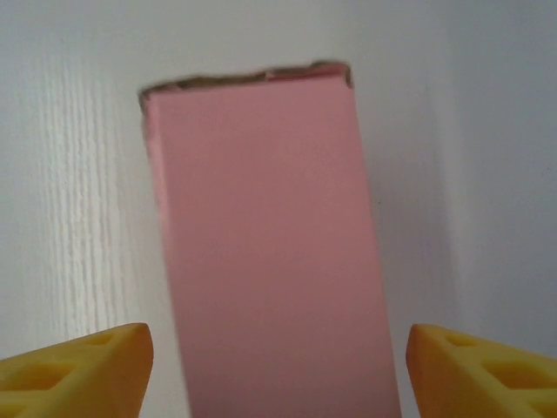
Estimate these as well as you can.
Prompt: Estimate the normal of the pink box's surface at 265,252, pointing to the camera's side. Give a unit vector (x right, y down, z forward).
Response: (0.05, -0.01, -1.00)

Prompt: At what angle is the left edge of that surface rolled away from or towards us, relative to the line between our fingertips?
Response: Towards by 3°

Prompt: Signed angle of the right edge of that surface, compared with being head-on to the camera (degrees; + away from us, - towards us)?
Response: 0

